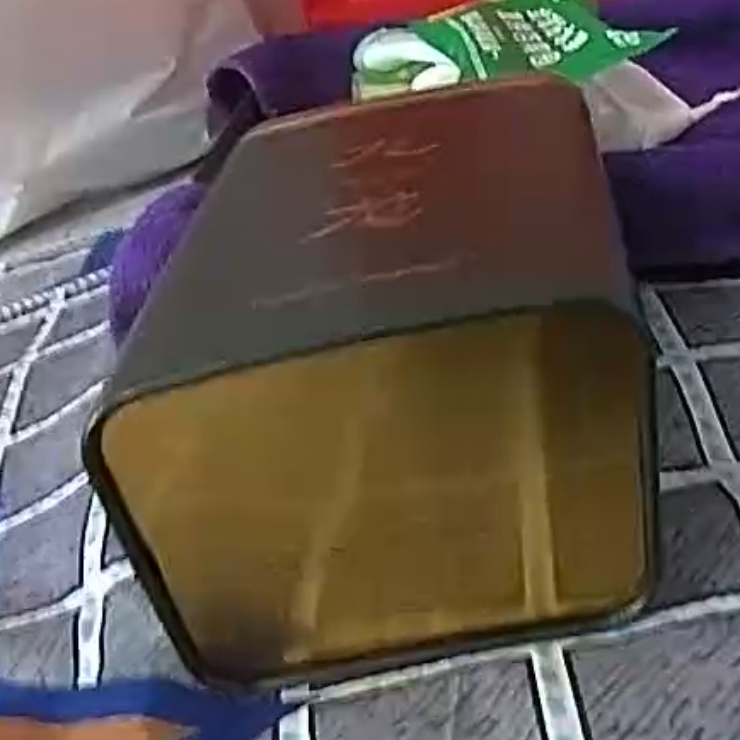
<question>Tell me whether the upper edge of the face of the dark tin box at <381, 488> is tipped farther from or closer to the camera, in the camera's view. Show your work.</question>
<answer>Normal (right, down, forward): [-0.05, 0.53, -0.85]
Result: closer</answer>
